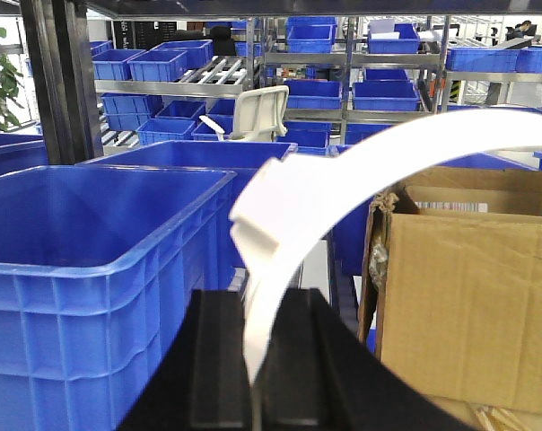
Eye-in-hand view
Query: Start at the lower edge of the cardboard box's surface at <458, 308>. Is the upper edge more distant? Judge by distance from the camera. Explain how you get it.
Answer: Normal (right, down, forward): (-0.21, 0.21, -0.96)
Result: no
